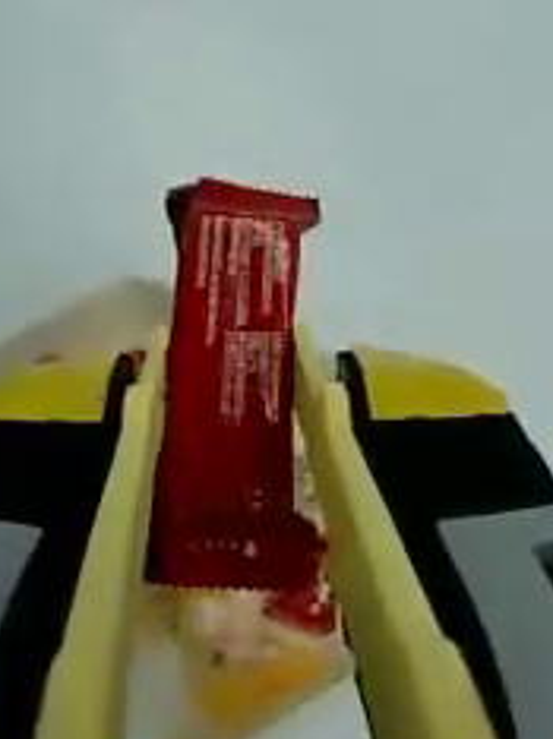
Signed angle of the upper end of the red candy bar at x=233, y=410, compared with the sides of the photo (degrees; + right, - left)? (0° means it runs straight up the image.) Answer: 4
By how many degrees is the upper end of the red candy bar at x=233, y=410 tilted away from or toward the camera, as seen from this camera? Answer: 22 deg away
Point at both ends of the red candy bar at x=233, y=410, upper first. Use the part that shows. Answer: x=247, y=182 and x=219, y=633
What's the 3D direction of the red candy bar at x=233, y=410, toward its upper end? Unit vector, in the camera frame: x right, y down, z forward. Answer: [0.02, -0.92, 0.39]
